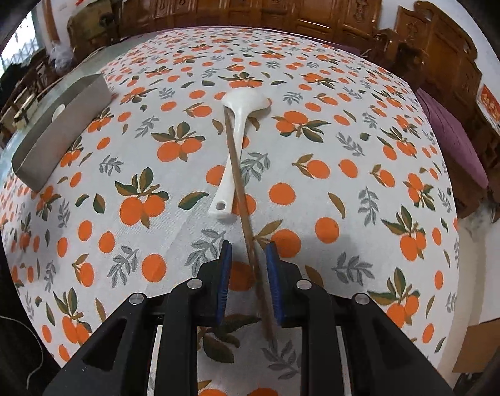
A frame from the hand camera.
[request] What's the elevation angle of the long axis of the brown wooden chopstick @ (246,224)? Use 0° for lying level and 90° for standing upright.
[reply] 1 deg
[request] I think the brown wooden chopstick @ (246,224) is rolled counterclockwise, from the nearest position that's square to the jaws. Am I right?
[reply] yes
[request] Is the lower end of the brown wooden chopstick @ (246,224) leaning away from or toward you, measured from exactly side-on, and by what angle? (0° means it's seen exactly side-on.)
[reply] 29 deg toward me
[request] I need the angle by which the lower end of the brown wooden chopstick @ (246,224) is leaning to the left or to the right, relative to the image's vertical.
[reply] 11 deg to the right
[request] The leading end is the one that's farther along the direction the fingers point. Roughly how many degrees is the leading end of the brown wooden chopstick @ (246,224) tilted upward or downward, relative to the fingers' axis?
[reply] 49 deg upward
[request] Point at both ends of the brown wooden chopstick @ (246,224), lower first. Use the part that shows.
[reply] (270,340) and (224,106)
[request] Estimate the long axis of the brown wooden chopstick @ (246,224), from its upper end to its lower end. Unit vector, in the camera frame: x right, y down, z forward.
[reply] (0.19, 0.88, -0.44)
